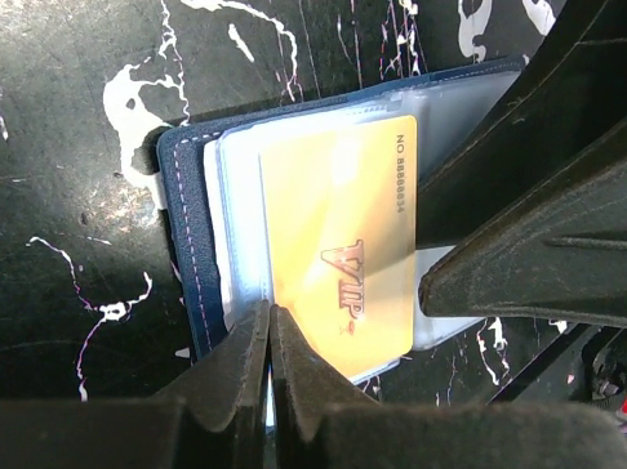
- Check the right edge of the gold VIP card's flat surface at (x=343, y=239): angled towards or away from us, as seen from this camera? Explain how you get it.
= Normal (right, down, forward): [0.54, 0.27, -0.80]
Result: away
